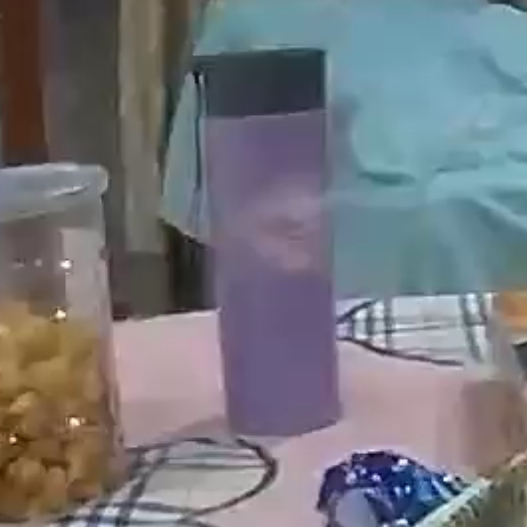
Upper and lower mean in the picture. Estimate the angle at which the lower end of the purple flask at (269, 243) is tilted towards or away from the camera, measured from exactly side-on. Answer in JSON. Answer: {"direction": "away", "degrees": 7}
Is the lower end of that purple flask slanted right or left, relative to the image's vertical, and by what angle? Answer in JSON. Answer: {"direction": "right", "degrees": 3}
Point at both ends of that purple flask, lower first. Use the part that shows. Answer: (282, 438) and (262, 49)
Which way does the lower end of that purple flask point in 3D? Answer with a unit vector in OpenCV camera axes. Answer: x=0.07, y=0.99, z=0.13
